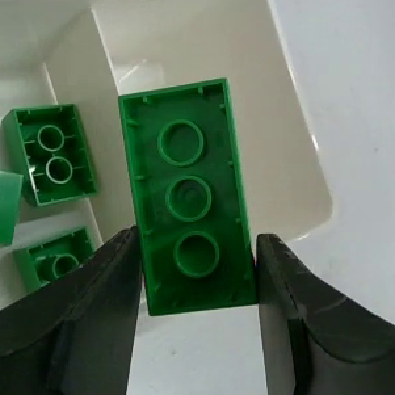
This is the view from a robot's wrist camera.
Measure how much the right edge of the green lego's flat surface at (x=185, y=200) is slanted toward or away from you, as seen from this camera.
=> toward by 8°
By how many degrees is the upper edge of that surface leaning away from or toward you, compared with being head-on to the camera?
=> away by 1°
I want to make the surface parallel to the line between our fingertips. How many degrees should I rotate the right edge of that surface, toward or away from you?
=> turn it away from me by 3°
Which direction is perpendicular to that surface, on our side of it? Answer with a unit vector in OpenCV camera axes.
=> x=-0.12, y=-0.02, z=-0.99
